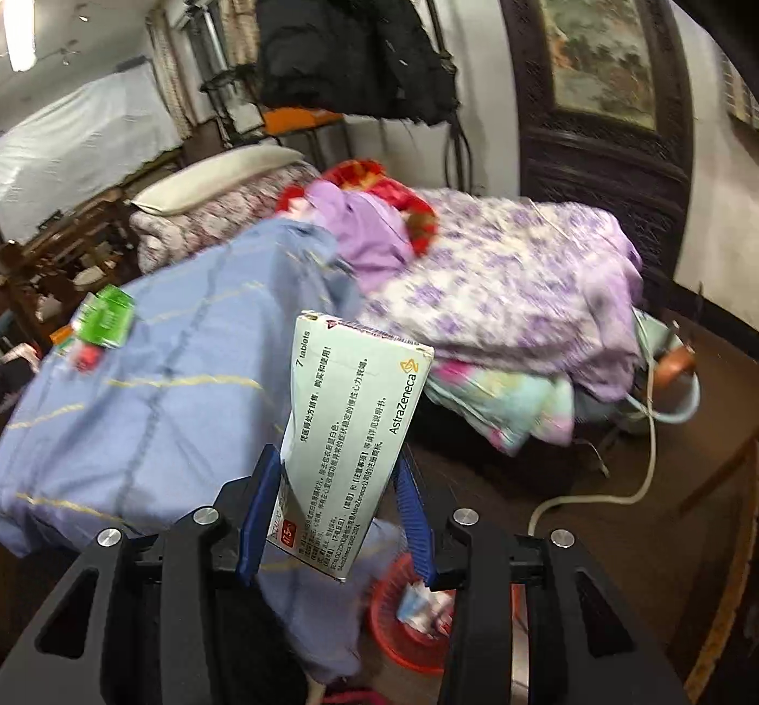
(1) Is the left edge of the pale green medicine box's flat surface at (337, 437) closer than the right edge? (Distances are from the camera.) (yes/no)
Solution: no
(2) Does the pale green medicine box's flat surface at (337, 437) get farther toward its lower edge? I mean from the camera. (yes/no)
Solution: yes
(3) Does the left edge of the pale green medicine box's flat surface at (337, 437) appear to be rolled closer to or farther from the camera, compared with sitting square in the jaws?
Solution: farther from the camera
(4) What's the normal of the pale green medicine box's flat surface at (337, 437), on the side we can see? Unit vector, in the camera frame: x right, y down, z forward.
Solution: x=-0.13, y=0.13, z=-0.98
